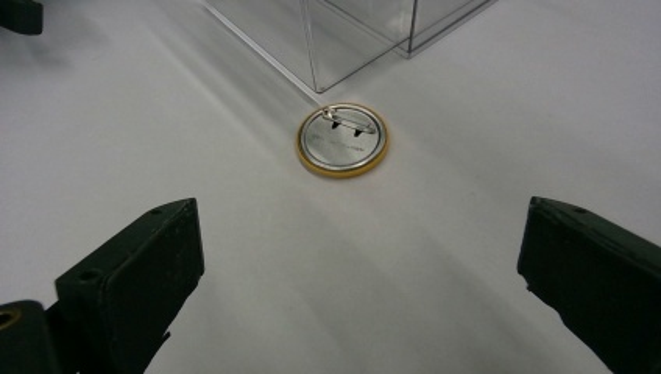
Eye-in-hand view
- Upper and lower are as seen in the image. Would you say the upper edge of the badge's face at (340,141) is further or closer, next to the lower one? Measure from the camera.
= further
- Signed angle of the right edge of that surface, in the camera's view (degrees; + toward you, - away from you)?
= 4
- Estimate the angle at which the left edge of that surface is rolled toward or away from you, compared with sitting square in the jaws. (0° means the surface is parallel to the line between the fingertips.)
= 5° away
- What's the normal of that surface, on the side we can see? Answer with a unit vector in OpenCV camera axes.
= [-0.08, -0.53, -0.84]
